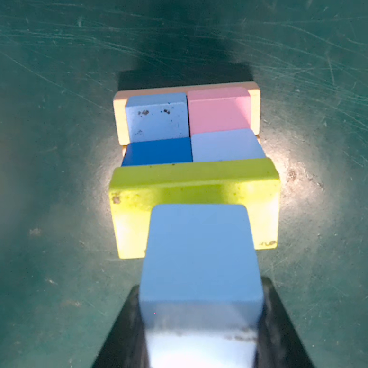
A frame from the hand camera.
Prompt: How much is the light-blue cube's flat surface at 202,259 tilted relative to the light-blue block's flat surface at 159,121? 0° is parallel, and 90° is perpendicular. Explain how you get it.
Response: Normal (right, down, forward): (-0.04, -0.71, -0.70)
Other normal: (0.00, 0.49, -0.87)
Result: 75°.

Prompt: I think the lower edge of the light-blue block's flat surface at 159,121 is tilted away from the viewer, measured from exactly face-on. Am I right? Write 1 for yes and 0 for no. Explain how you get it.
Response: Normal (right, down, forward): (0.00, 0.49, -0.87)
Result: 1

